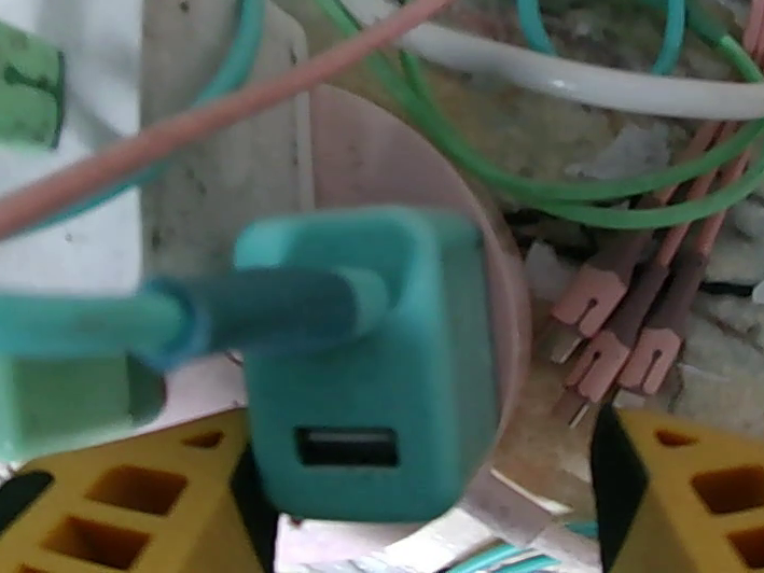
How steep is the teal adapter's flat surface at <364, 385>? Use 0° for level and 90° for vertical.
9 deg
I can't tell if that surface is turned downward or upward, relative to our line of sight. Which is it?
Down
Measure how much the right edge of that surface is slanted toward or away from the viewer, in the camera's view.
Toward by 9 deg
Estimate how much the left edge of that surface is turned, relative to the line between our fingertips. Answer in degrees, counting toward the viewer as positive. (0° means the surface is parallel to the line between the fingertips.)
-2
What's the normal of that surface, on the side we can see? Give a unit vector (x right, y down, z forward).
x=-0.12, y=0.10, z=-0.99
